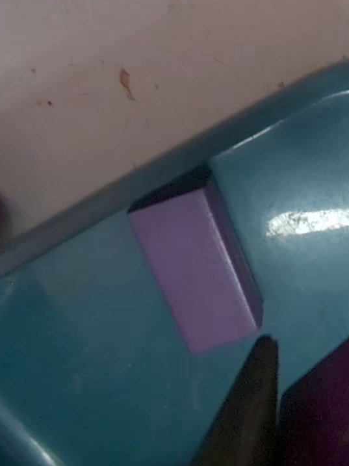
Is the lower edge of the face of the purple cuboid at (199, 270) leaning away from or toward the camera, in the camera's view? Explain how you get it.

Normal (right, down, forward): x=-0.21, y=0.48, z=-0.85
Result: away

